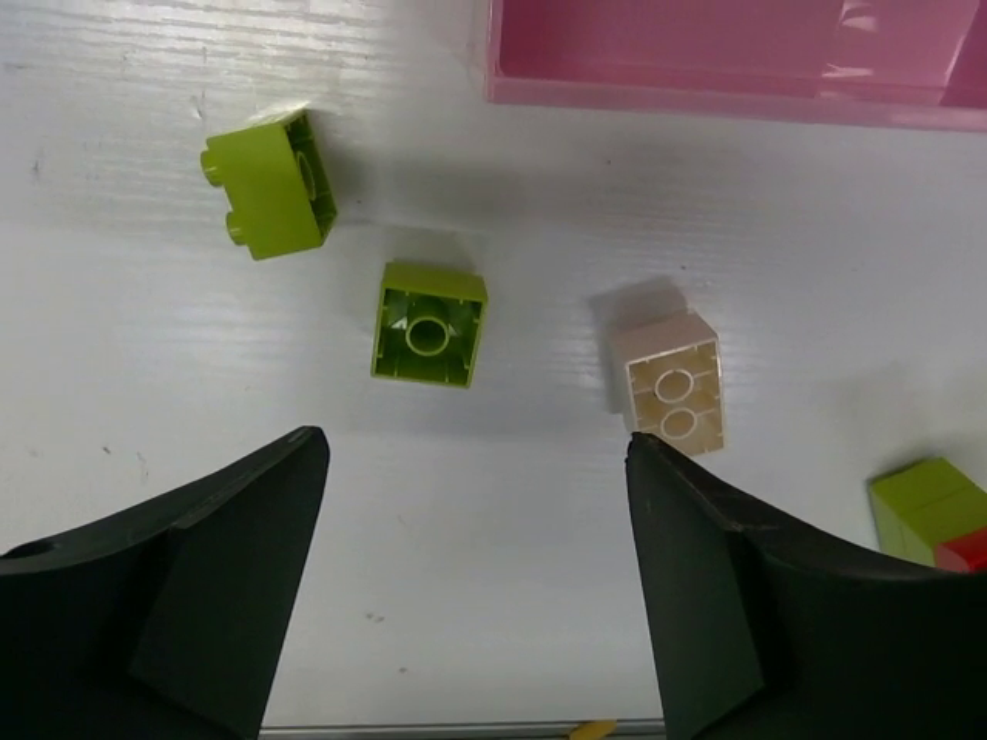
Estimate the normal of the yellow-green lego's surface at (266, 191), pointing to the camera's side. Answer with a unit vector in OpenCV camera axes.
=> x=0.11, y=0.48, z=-0.87
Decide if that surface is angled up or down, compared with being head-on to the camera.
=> down
